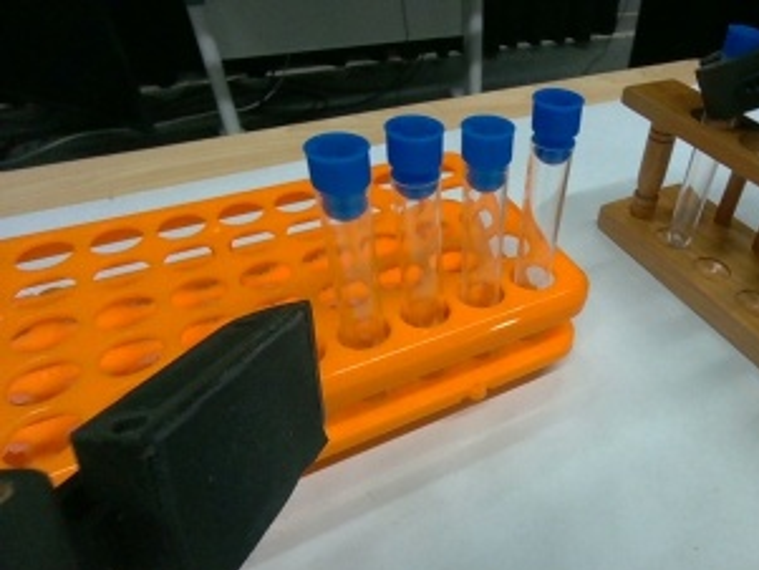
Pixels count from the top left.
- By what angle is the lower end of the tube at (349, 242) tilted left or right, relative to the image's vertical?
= Right by 7 degrees
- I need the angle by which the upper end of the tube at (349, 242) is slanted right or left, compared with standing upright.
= Right by 2 degrees
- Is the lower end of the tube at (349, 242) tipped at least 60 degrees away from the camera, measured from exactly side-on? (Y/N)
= N
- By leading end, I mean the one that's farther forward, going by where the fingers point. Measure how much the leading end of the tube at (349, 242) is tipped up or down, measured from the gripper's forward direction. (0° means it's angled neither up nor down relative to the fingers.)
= Down by 63 degrees
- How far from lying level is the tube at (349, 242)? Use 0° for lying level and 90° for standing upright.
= 87 degrees
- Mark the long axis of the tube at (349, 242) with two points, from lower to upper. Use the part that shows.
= (363, 347) and (335, 132)
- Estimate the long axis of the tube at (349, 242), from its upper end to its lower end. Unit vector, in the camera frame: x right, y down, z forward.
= [0.06, 0.73, 0.68]
